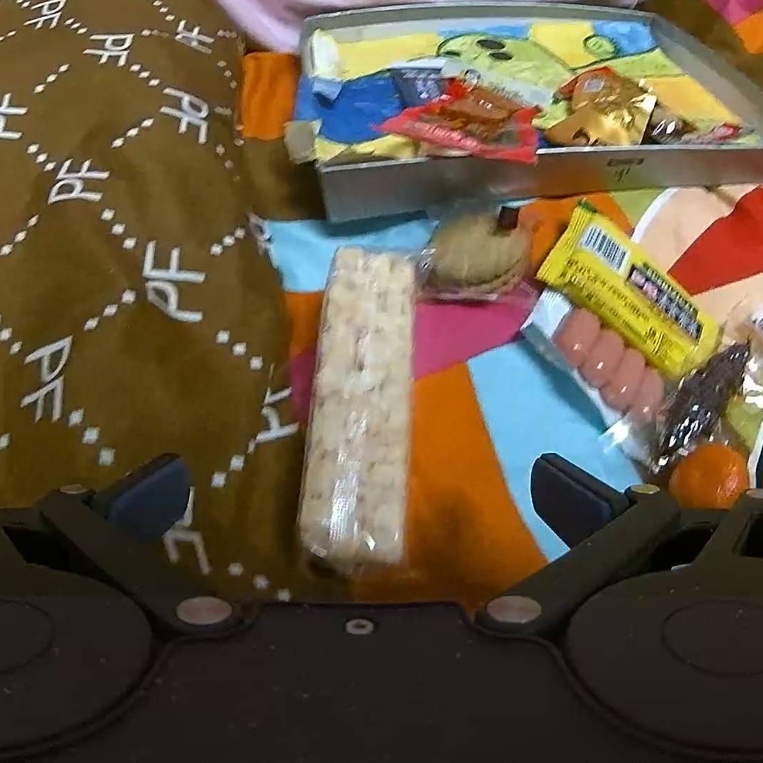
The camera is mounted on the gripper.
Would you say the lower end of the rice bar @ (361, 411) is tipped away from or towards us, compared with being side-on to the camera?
towards
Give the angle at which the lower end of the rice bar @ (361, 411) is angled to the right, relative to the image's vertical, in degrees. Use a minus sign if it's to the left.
-4
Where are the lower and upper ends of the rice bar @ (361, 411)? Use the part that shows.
(350, 572) and (370, 249)
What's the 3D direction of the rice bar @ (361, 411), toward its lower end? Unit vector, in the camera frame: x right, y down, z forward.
[-0.03, 0.88, -0.48]
